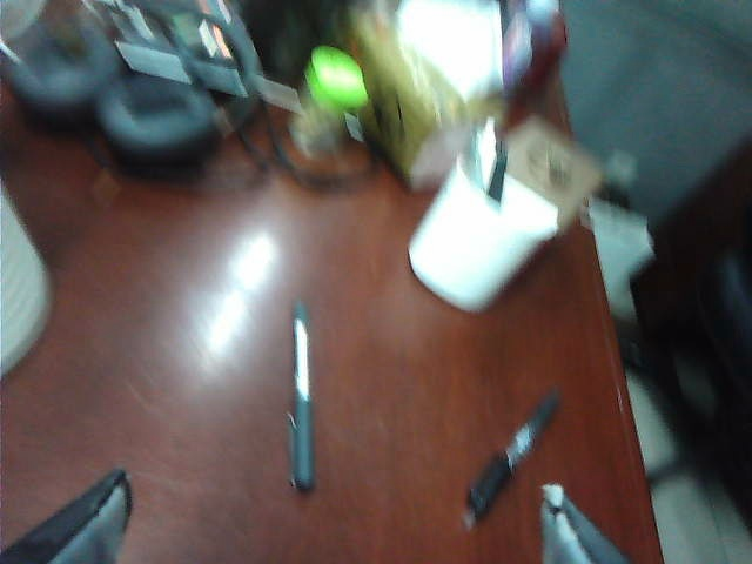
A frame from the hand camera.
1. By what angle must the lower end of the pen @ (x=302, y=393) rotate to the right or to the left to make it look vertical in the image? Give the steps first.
Ends: lower (x=303, y=490); upper (x=300, y=302)
Result: Turn it left by 1°.
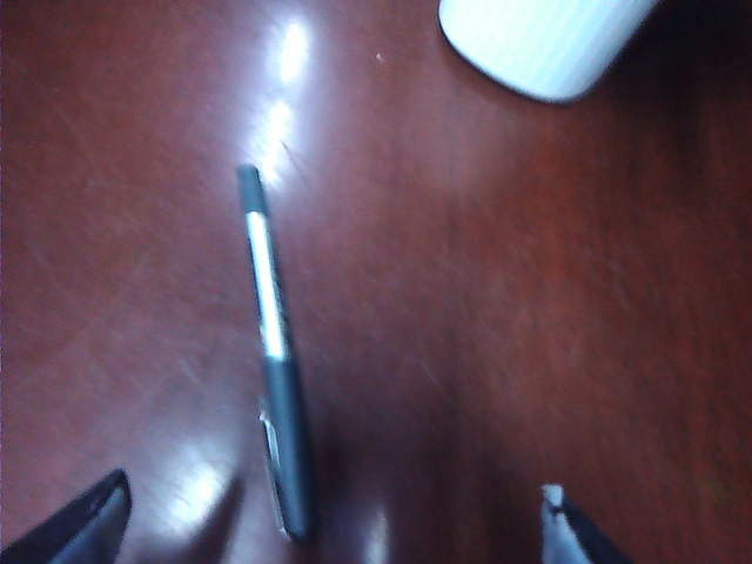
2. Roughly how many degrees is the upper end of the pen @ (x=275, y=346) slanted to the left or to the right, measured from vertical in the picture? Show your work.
Ends: upper (x=250, y=164); lower (x=302, y=541)
Result: Left by 8°.
